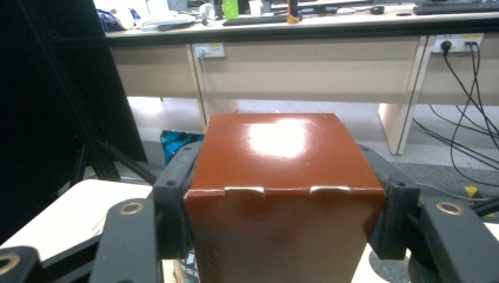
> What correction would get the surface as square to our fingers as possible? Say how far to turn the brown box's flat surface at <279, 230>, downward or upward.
turn it up by 12 degrees
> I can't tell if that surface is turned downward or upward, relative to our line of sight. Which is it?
down
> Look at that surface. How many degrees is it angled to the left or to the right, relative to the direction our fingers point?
right by 1 degree
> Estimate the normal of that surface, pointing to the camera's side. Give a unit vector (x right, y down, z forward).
x=0.02, y=0.50, z=-0.86
